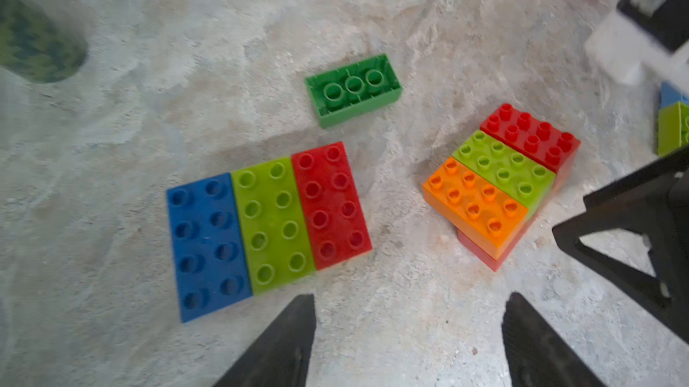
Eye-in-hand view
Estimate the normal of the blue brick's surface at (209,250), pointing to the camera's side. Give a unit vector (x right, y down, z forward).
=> x=-0.03, y=-0.17, z=-0.99
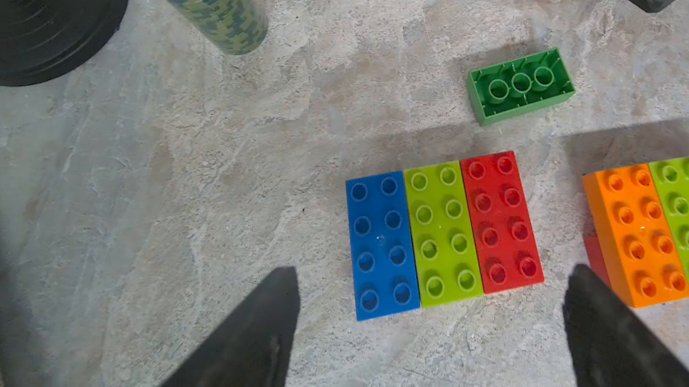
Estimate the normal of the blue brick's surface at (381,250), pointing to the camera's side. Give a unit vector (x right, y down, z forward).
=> x=-0.18, y=-0.09, z=-0.98
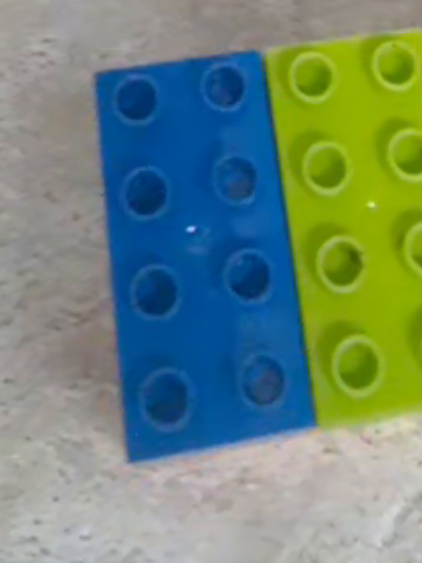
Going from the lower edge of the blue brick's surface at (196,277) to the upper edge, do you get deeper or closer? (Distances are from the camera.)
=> deeper
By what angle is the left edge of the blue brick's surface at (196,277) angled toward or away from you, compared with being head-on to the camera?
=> toward by 3 degrees
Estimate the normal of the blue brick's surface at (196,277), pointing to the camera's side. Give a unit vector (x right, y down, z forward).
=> x=0.06, y=-0.17, z=-0.98
